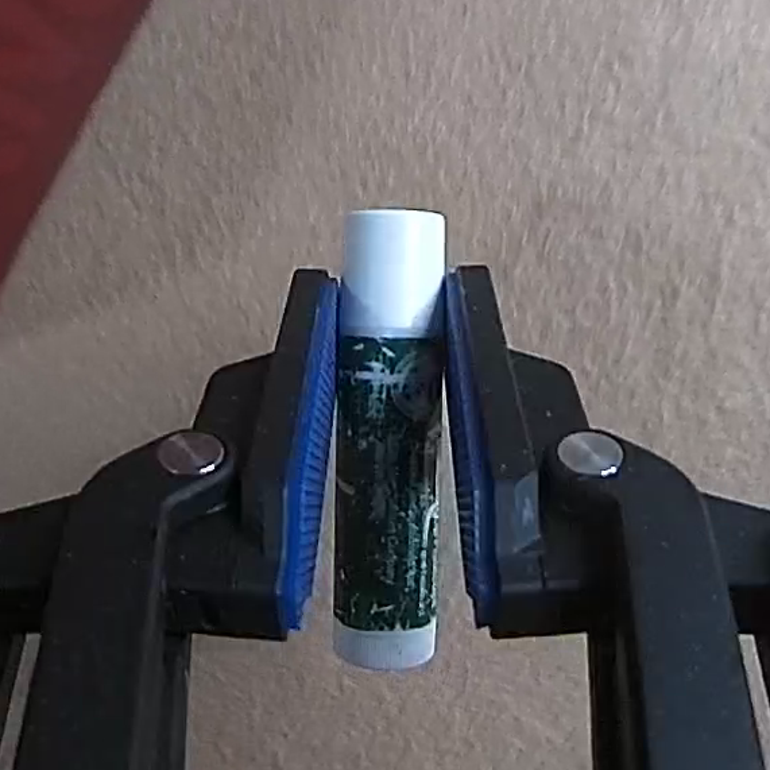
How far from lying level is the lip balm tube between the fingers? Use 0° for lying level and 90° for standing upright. 4 degrees
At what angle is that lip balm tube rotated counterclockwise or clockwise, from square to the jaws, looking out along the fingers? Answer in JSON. {"direction": "none", "degrees": 0}
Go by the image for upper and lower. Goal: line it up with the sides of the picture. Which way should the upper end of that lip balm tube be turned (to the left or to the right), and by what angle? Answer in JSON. {"turn": "none", "degrees": 0}
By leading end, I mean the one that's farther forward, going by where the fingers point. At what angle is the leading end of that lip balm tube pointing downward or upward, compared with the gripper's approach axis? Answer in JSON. {"direction": "up", "degrees": 58}
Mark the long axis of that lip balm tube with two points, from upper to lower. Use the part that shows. (389, 209) and (385, 672)
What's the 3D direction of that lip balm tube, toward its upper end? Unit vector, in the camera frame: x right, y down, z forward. (0.01, -1.00, -0.07)
